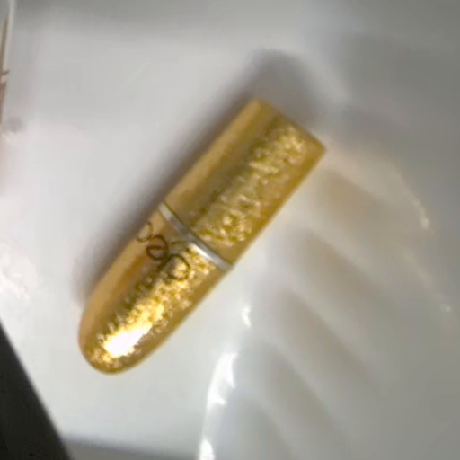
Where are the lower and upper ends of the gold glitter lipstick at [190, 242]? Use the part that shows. [91, 364] and [290, 119]
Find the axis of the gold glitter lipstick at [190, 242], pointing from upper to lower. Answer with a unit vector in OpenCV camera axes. (-0.64, 0.76, 0.13)
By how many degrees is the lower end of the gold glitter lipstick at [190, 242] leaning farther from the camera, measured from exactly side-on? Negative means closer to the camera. 11
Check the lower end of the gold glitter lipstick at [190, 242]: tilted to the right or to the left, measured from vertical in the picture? left
